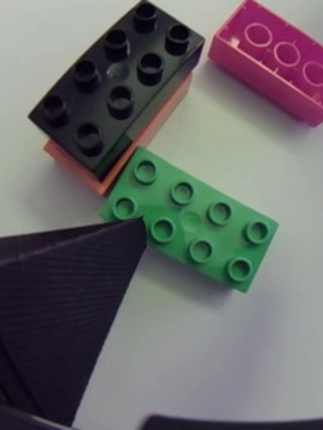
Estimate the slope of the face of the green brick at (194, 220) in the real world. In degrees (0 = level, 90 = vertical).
5 degrees

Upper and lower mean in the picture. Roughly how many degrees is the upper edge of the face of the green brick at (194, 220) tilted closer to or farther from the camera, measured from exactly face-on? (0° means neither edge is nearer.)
Closer by 2 degrees

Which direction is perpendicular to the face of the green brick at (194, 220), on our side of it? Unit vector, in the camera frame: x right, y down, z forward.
(-0.04, 0.01, -1.00)

